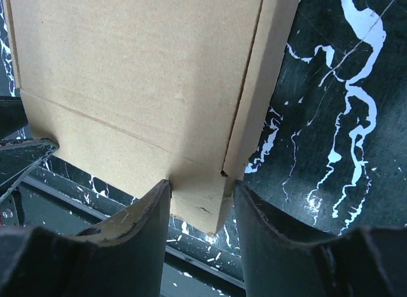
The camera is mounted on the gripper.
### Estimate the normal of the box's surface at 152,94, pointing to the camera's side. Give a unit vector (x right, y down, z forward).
(-0.47, 0.28, -0.84)

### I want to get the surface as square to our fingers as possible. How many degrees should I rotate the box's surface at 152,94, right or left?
turn it right by 31 deg

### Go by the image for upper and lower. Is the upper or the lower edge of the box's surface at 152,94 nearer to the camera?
the upper edge

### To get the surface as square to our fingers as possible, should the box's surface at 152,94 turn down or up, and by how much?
turn it down by 30 deg

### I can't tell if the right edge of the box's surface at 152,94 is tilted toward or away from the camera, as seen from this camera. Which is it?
toward the camera

